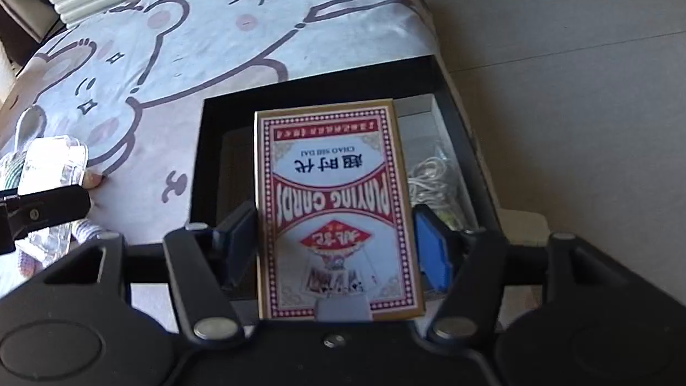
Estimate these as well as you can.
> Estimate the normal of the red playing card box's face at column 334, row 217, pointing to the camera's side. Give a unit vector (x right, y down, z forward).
(-0.04, -0.34, -0.94)
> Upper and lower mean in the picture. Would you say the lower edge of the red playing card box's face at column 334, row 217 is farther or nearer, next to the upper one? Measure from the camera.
nearer
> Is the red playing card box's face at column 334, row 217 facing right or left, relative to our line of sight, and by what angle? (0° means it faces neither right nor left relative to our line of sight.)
left by 3°
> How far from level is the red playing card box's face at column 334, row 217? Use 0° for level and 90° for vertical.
13°
